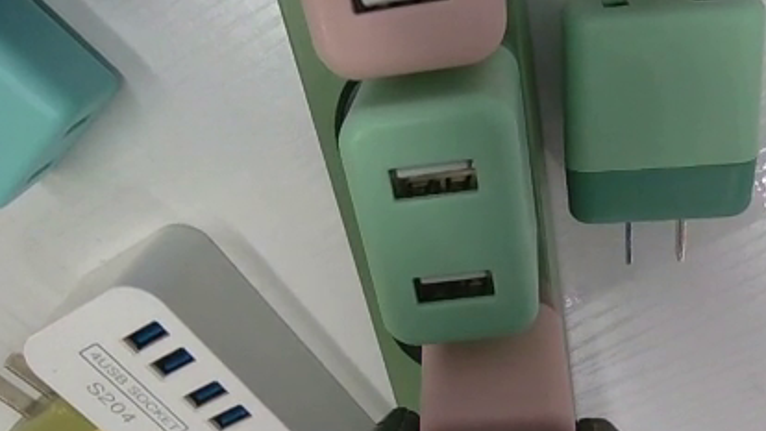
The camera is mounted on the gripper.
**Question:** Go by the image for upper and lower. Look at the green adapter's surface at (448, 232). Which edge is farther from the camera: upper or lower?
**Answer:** The lower edge

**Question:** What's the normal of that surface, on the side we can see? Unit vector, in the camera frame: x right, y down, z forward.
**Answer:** [-0.14, 0.43, -0.89]

